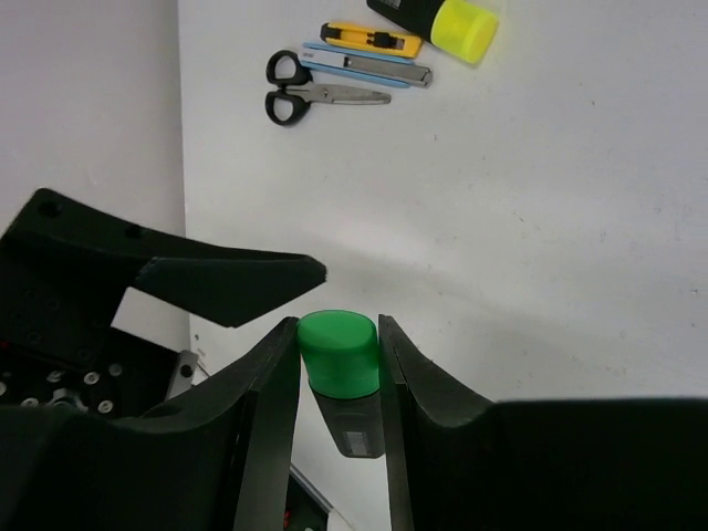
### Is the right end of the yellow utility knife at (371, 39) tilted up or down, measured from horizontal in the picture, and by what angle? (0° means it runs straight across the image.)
10 degrees down

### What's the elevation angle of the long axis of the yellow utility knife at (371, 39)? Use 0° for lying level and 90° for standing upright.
2 degrees

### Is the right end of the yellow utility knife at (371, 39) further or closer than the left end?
closer

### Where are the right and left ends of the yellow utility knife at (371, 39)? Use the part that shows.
(420, 49) and (321, 30)

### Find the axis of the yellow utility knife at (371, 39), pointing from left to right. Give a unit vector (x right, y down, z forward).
x=0.65, y=0.44, z=-0.62

